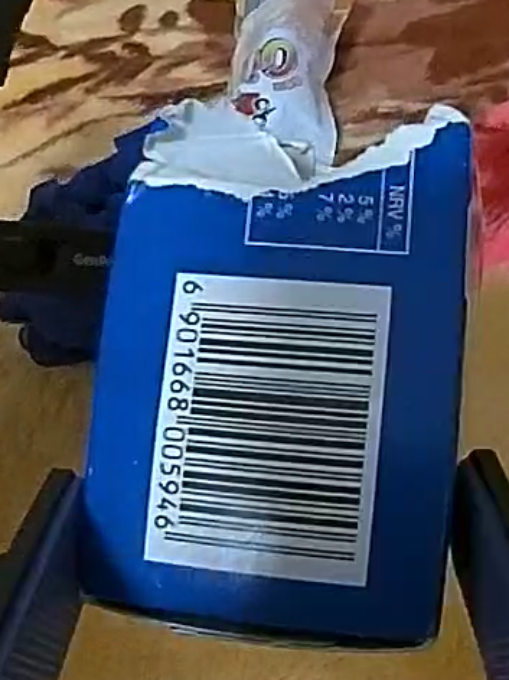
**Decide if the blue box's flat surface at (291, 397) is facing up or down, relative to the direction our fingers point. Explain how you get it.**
Normal (right, down, forward): (-0.21, -0.19, -0.96)
Fingers: (0.02, -0.33, 0.94)
Result: Up

